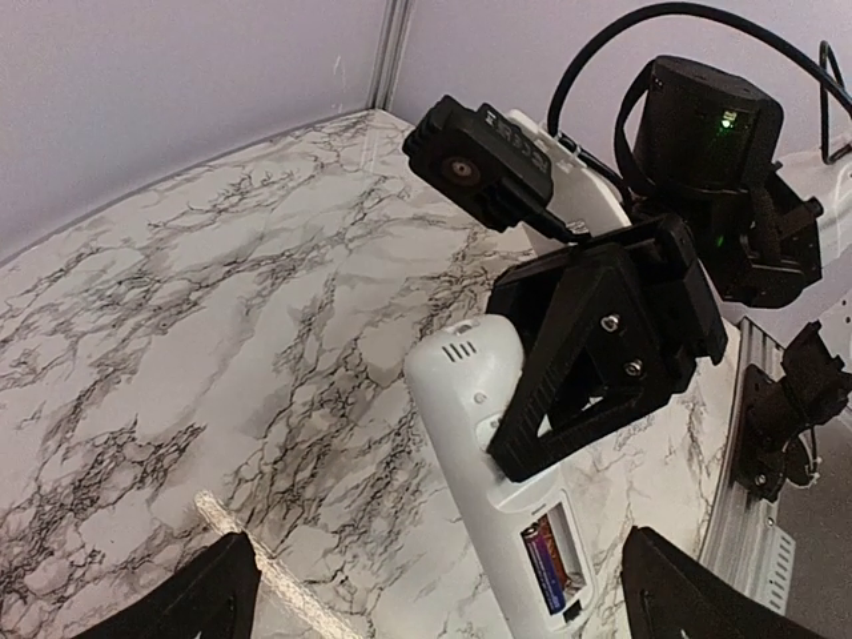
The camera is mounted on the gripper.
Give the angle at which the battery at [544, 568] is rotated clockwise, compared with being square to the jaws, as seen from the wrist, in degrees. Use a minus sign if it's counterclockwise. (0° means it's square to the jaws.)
-21
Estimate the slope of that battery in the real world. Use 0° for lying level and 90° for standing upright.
34 deg.
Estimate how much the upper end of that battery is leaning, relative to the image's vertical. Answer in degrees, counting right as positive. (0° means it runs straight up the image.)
-20
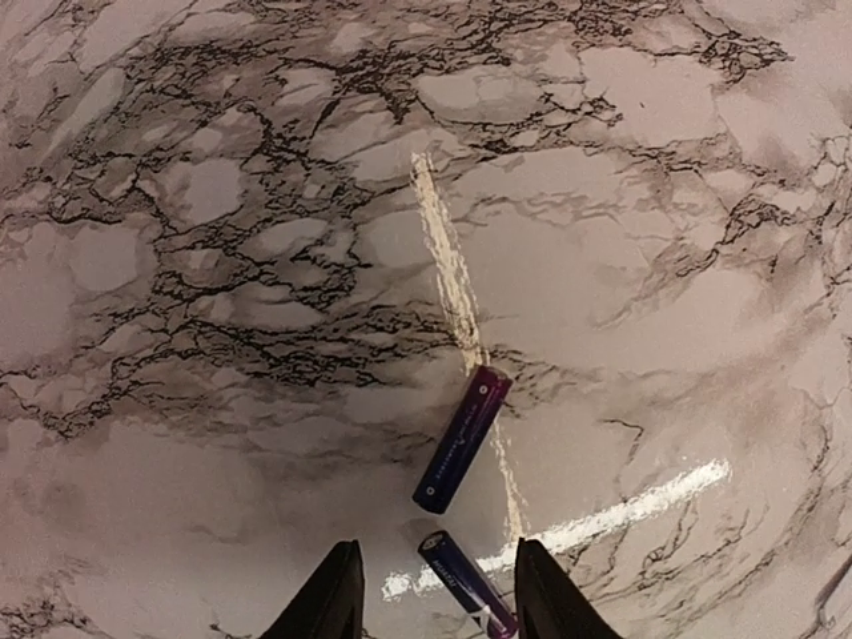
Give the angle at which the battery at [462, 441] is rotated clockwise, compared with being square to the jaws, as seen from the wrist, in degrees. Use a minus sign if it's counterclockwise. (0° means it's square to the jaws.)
32
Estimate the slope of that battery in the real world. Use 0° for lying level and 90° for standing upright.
0 deg.
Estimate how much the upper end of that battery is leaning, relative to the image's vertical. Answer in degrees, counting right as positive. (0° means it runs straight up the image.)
28
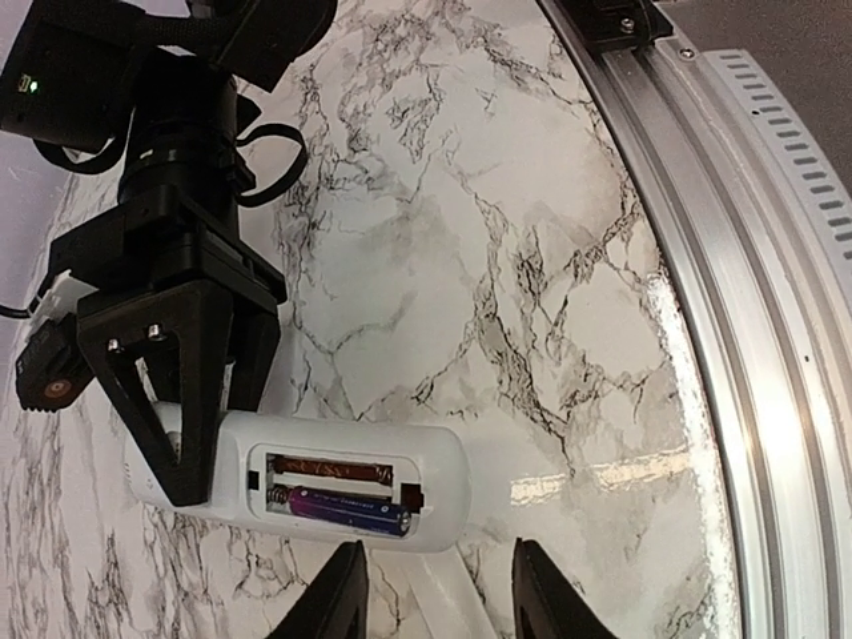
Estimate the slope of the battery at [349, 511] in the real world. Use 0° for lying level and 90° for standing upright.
10 deg.
